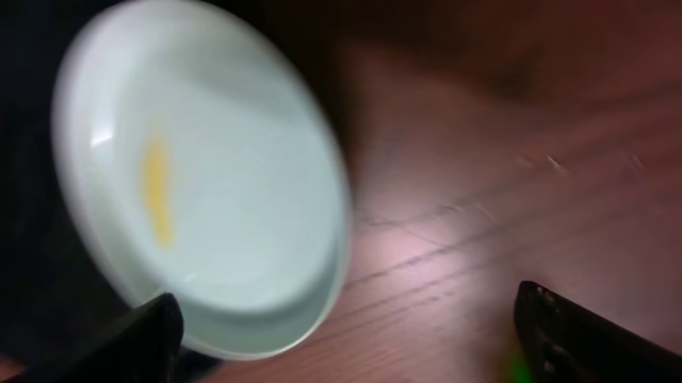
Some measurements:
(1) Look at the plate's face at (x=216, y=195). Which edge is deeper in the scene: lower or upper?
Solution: The lower edge.
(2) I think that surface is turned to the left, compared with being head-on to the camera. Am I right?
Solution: Yep.
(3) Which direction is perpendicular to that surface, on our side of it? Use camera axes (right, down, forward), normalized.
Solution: x=-0.20, y=0.32, z=-0.92
